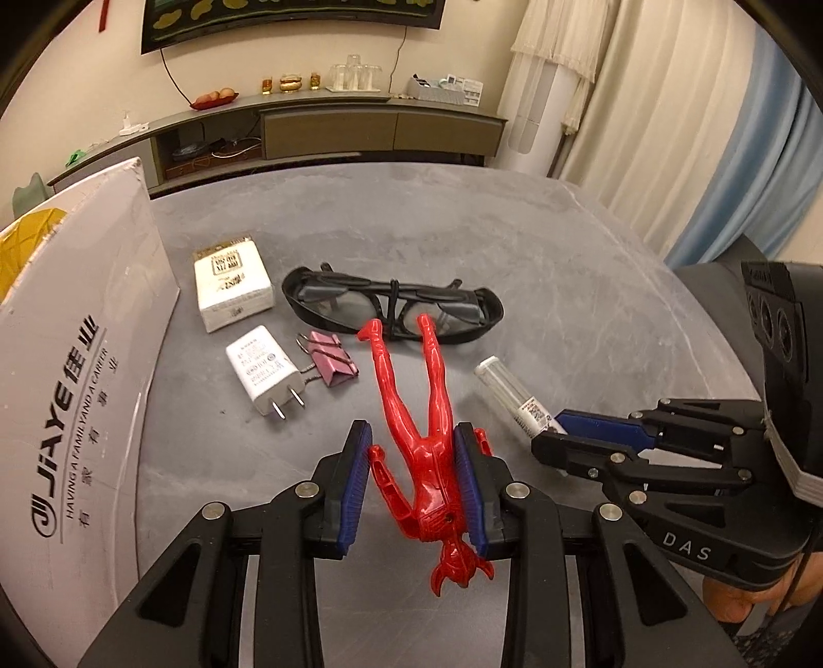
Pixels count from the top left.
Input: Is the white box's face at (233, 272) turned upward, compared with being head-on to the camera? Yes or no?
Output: yes
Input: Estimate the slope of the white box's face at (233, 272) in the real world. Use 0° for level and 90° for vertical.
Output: 3 deg
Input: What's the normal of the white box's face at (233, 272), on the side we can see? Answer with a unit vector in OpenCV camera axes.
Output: [0.19, -0.64, -0.75]
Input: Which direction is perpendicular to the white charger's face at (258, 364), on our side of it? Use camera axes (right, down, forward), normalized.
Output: [0.09, -0.62, -0.78]
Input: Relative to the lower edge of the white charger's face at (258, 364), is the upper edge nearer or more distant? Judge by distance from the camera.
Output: more distant
